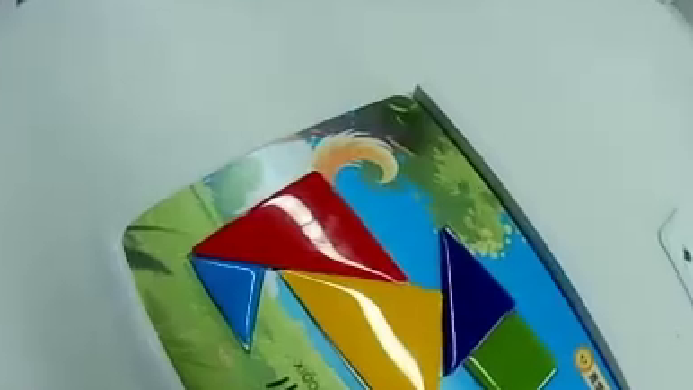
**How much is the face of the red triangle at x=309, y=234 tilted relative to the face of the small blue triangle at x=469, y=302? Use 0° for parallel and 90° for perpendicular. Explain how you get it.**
Normal (right, down, forward): [0.09, -0.51, -0.86]
Other normal: [0.08, -0.50, -0.86]
Result: 1°

